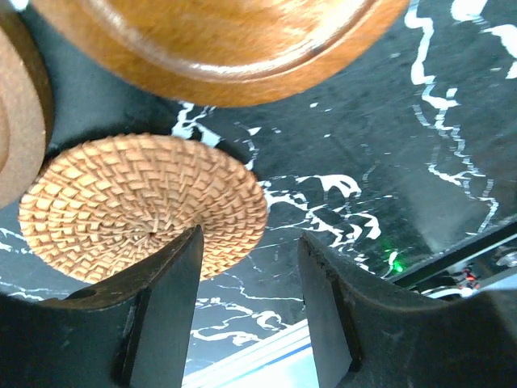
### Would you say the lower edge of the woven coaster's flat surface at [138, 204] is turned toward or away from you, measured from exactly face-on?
Away.

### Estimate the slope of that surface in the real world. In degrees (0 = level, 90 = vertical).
2°.

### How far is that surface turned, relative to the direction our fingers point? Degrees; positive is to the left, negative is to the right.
-12

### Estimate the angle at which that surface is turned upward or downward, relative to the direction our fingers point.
5° up.

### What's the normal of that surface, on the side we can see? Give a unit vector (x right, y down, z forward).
(0.20, 0.69, -0.70)

